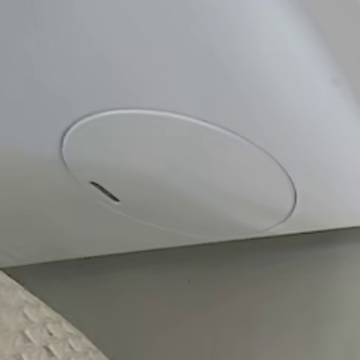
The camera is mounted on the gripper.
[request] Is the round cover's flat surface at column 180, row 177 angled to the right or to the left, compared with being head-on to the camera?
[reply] Left.
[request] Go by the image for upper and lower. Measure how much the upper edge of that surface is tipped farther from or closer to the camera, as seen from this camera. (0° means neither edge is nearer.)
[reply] Closer by 60°.
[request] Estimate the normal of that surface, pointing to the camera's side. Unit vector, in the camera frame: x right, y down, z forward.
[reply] (-0.21, 0.85, -0.49)
